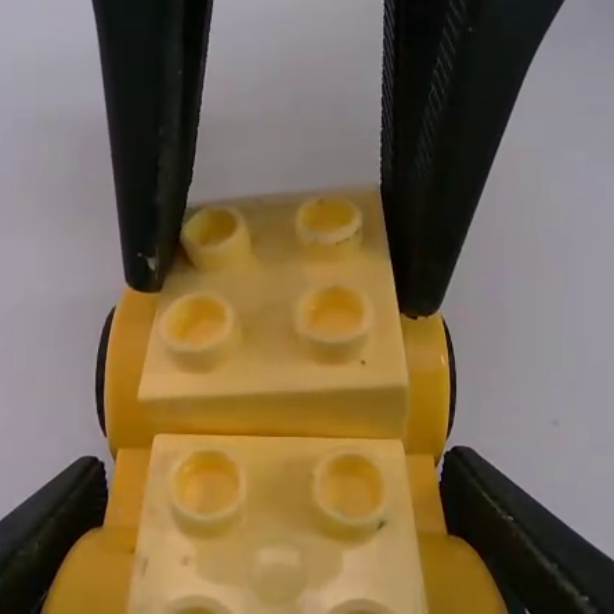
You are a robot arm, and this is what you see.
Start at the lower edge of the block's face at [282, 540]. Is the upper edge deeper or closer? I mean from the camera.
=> deeper
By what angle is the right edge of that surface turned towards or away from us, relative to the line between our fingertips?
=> 1 degree towards us
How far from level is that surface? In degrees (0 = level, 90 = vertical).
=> 3 degrees
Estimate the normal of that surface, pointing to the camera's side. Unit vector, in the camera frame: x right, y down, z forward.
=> (0.02, -0.60, -0.80)
